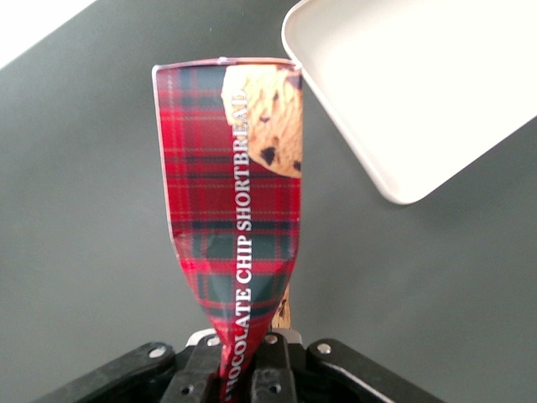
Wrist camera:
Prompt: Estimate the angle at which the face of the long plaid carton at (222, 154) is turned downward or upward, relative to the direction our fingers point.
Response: 4 deg downward.

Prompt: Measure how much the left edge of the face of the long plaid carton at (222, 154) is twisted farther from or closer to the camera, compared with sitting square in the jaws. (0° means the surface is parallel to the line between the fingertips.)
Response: 0 deg.

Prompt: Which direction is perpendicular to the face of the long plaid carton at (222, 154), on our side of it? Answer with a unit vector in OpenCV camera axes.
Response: (0.00, 0.22, -0.97)

